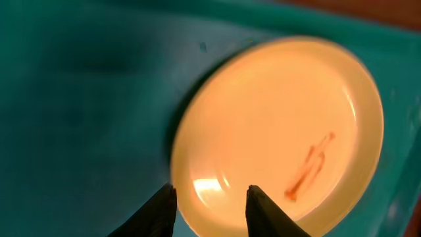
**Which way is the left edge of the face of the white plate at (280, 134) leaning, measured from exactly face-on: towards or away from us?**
towards

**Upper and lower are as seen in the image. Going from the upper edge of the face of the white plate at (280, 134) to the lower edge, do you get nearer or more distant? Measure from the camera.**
more distant

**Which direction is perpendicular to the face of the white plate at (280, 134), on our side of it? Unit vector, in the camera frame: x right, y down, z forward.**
x=0.25, y=0.25, z=-0.94

